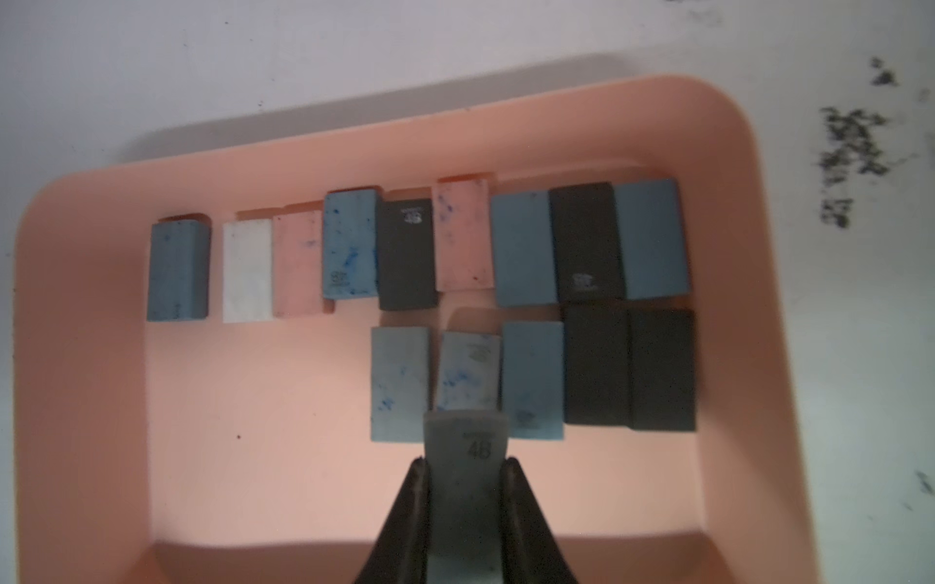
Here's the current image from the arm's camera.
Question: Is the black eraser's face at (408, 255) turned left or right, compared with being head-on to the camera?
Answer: left

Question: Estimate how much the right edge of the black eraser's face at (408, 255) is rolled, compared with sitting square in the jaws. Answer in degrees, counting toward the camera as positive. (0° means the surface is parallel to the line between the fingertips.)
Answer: 5

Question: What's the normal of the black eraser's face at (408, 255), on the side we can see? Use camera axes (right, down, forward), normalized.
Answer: x=-0.09, y=-0.06, z=-0.99

